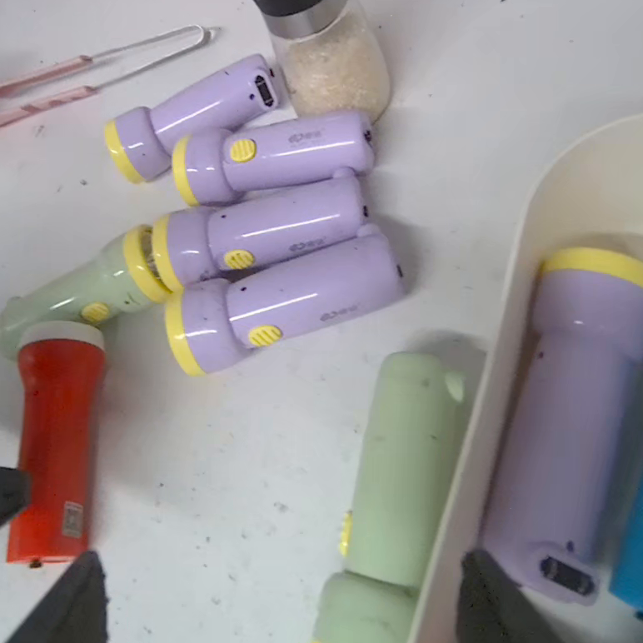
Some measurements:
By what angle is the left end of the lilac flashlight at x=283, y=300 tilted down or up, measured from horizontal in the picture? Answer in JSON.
{"direction": "down", "degrees": 21}
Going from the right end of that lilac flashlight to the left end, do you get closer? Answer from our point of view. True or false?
False.
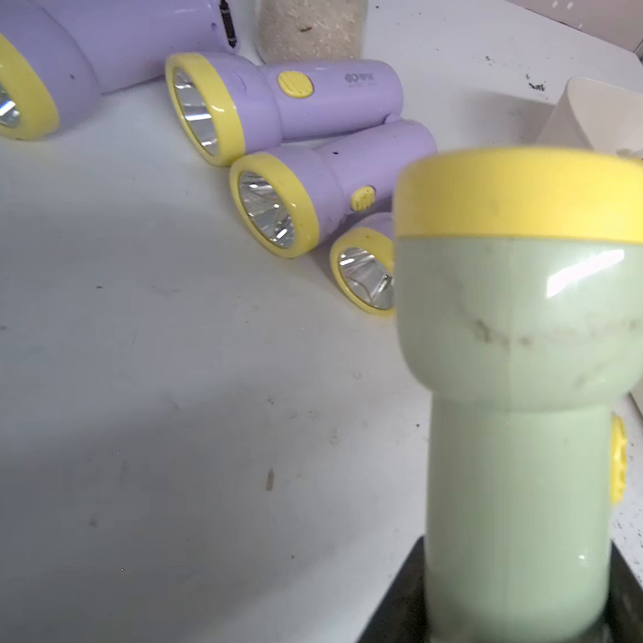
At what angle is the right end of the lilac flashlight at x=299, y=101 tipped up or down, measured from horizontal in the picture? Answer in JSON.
{"direction": "up", "degrees": 5}
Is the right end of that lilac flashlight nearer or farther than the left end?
Farther.
